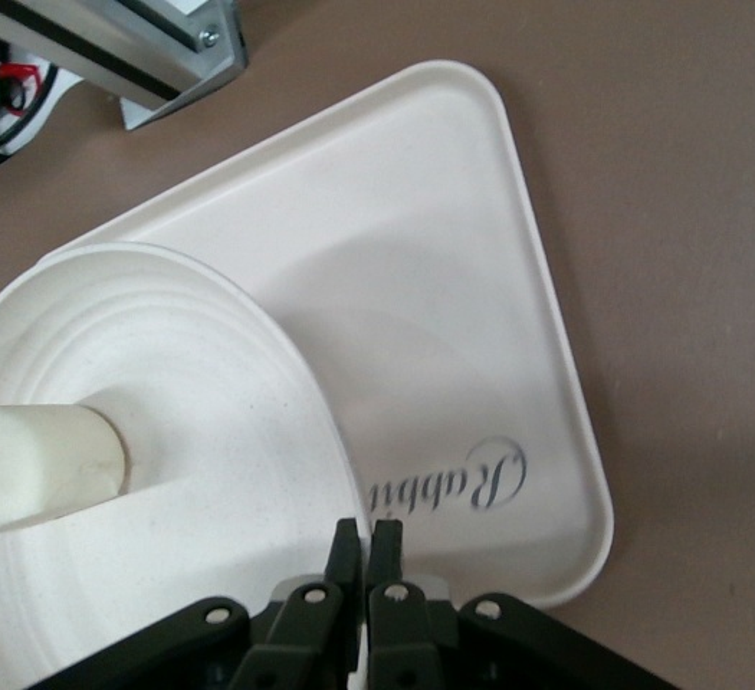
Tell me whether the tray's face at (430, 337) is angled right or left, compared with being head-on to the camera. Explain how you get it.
Normal (right, down, forward): x=-0.45, y=-0.02, z=-0.89
Result: left
